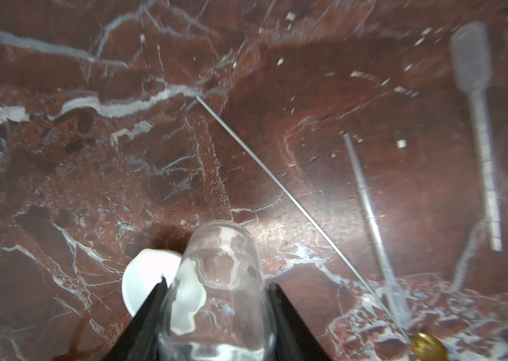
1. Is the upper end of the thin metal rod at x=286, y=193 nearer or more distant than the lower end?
nearer
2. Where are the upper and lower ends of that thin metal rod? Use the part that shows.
x=198, y=94 and x=415, y=338
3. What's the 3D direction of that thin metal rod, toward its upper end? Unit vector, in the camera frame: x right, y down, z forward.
[-0.67, -0.71, -0.20]
